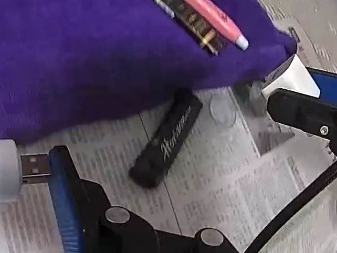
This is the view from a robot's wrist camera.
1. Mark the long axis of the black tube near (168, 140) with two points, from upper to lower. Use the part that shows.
(193, 93) and (140, 186)
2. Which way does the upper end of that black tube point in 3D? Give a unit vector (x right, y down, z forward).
x=0.41, y=-0.69, z=0.59
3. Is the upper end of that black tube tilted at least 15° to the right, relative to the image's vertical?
yes
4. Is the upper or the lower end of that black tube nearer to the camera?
lower
